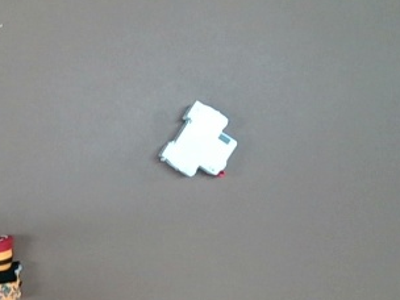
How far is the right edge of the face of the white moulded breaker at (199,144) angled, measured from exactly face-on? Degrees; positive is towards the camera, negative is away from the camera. -11
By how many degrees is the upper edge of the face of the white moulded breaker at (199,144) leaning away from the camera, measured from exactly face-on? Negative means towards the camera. 1
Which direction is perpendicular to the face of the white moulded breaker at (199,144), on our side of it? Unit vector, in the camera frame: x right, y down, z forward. x=0.19, y=-0.01, z=-0.98
